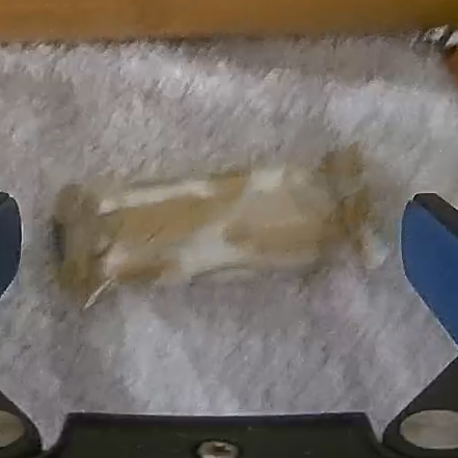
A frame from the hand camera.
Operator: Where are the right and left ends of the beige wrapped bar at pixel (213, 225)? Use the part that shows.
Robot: (372, 199) and (52, 245)
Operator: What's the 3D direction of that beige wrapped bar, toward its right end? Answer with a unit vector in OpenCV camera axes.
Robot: x=0.98, y=-0.15, z=0.14
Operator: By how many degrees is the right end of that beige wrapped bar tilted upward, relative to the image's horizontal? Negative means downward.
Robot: 8
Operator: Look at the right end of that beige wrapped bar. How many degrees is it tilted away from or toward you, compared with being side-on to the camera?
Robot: Away by 7 degrees.
